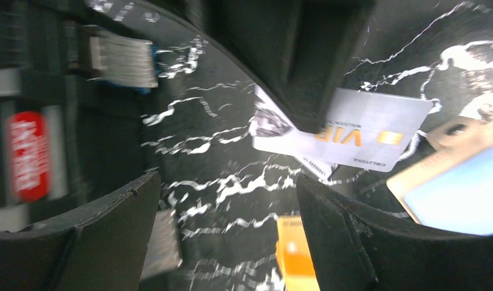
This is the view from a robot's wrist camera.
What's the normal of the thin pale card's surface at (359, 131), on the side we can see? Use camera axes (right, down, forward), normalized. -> x=-0.23, y=0.67, z=-0.70
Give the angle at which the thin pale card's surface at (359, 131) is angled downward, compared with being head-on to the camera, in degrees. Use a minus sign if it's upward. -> 40
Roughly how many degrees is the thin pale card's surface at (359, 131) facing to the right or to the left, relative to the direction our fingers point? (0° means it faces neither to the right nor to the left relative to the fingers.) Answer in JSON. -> {"direction": "left", "degrees": 16}
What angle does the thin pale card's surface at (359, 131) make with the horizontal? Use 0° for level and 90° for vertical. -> 45 degrees
